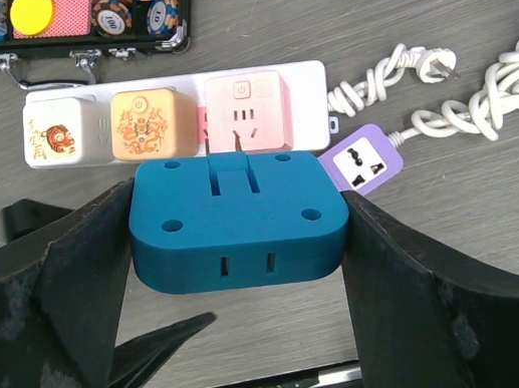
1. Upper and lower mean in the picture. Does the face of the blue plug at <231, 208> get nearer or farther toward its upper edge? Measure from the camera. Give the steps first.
Normal (right, down, forward): (0.02, -0.82, -0.57)
Result: Farther.
